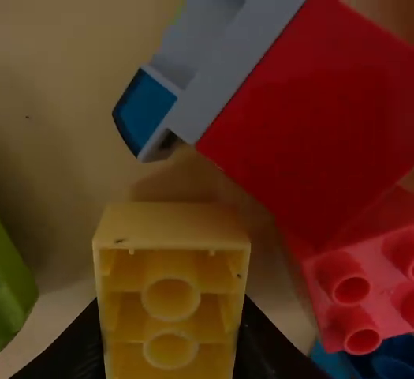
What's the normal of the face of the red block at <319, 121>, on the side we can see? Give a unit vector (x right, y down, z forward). [-0.14, 0.18, -0.97]
